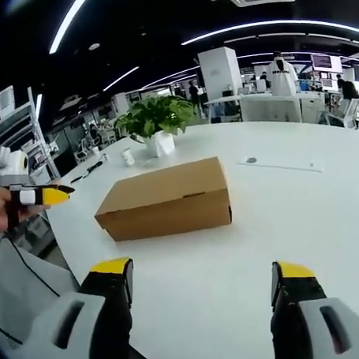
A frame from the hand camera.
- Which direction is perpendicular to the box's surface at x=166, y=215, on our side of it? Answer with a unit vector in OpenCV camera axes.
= (-0.07, 0.50, -0.86)
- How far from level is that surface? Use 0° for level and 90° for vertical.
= 89 degrees
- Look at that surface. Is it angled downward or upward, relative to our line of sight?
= downward
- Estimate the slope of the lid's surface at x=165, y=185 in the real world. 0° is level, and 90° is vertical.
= 1 degree
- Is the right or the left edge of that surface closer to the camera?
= the right edge
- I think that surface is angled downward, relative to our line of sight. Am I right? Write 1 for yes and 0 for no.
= 0
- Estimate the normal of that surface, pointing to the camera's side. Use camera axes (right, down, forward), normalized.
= (-0.29, -0.84, -0.45)
